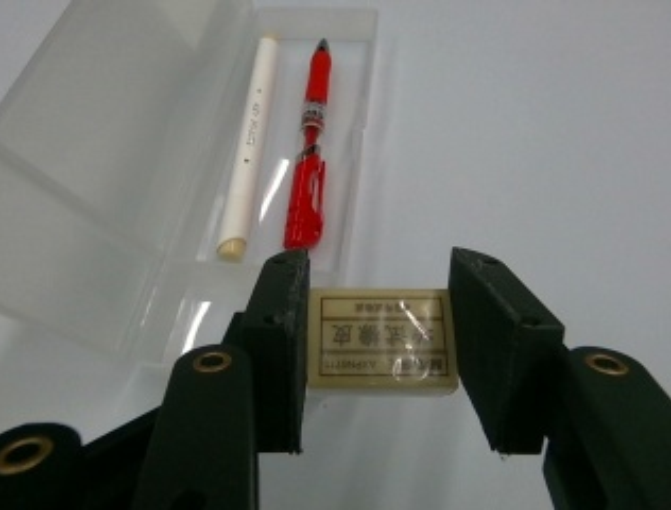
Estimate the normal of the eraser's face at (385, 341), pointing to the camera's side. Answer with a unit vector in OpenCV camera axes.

(-0.03, -0.41, -0.91)

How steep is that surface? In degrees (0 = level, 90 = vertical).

6 degrees.

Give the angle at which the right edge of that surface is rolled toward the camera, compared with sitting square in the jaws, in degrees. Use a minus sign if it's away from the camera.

1

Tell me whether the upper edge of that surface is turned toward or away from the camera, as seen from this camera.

Away.

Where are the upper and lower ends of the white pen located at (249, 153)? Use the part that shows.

(271, 36) and (229, 261)

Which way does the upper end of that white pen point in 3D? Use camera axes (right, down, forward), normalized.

(0.05, -0.87, 0.50)

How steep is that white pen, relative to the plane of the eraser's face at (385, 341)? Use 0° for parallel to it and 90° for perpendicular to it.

6 degrees.

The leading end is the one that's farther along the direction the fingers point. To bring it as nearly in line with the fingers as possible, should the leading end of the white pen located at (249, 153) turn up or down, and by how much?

Turn it down by 43 degrees.

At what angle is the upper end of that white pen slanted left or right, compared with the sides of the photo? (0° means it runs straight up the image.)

Right by 11 degrees.

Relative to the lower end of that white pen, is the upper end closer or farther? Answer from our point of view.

Farther.

